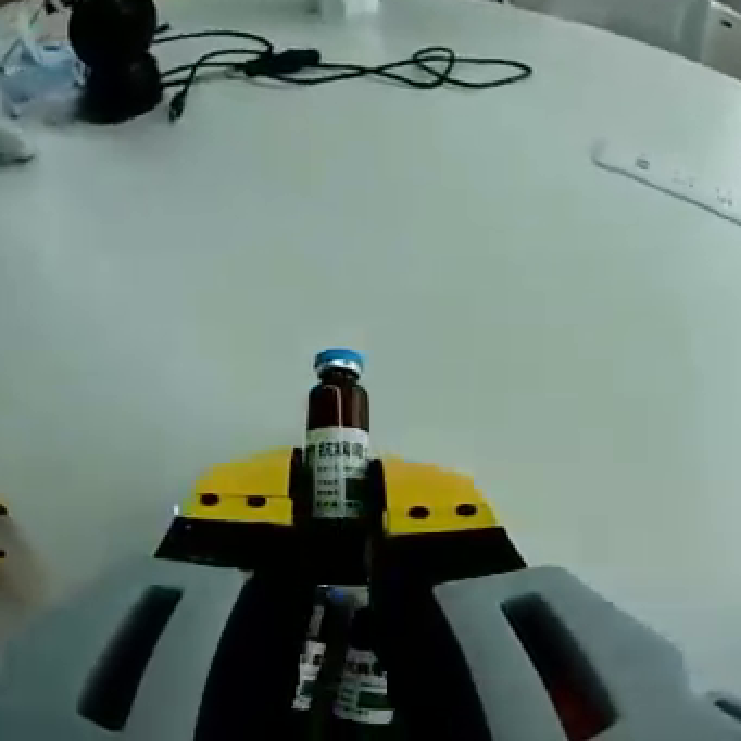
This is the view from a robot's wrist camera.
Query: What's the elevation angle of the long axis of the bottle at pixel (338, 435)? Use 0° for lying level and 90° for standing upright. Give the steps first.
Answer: Ends: lower (338, 520); upper (338, 348)
Axis, upper to lower (right, down, forward): x=0.04, y=0.82, z=-0.57
Up: x=0.02, y=-0.54, z=-0.84
Result: 2 deg
